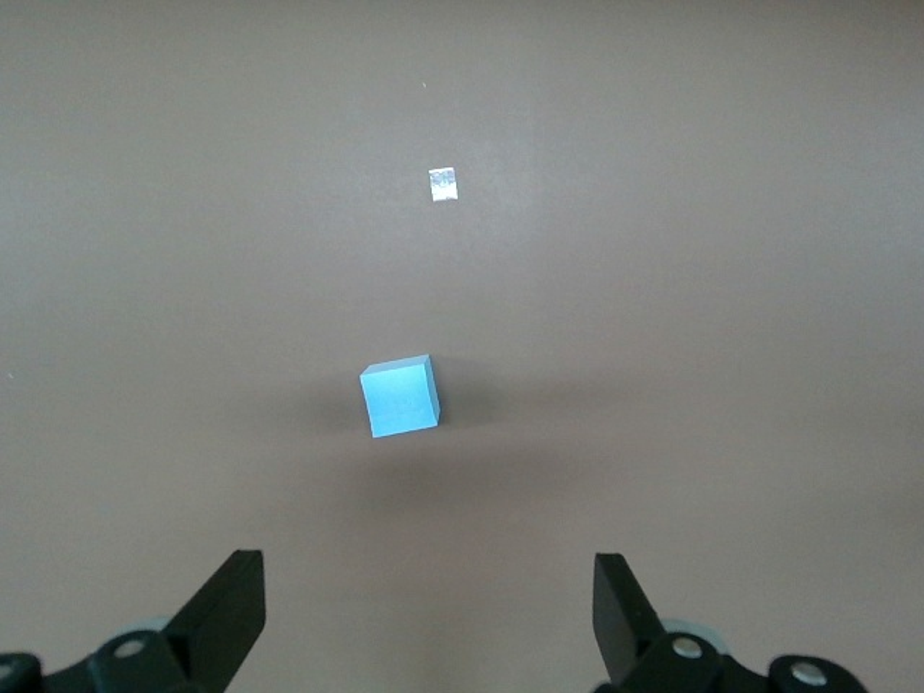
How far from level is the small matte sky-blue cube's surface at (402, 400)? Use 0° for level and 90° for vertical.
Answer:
1°
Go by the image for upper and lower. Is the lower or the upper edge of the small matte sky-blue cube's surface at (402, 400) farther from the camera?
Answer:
lower
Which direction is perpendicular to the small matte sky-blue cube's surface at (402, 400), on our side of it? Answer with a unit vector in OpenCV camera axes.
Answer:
[0.01, 0.12, -0.99]
